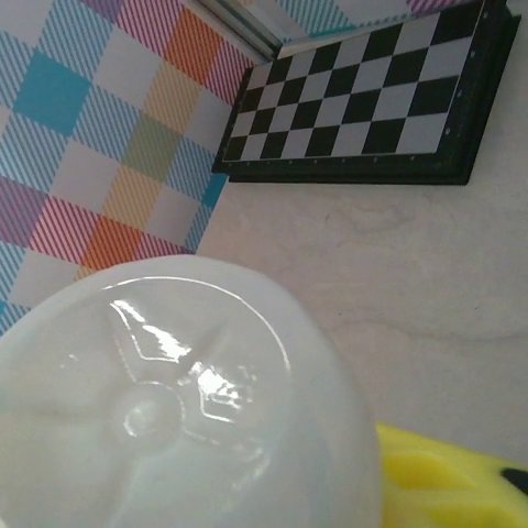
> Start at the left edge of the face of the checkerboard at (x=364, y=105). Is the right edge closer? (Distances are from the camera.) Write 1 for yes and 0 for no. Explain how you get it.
Normal (right, down, forward): [-0.63, -0.27, -0.72]
Result: 1
